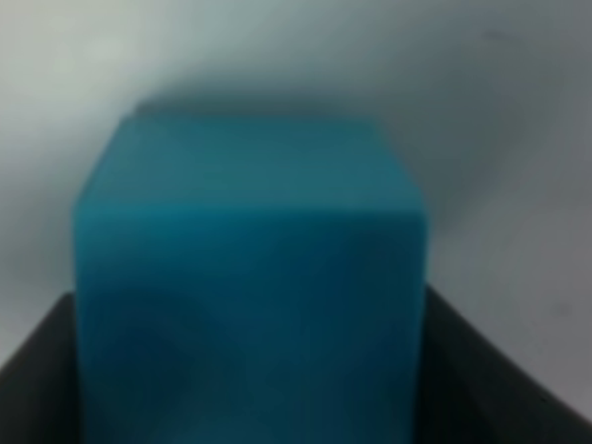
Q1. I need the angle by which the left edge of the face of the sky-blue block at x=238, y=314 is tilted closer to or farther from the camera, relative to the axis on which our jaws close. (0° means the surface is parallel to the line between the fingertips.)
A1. 0°

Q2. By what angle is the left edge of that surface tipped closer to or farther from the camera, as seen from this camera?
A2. 4° closer

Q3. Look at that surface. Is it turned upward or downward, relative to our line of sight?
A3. down

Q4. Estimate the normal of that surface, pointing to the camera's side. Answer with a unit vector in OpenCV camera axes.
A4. [0.13, 0.30, -0.94]

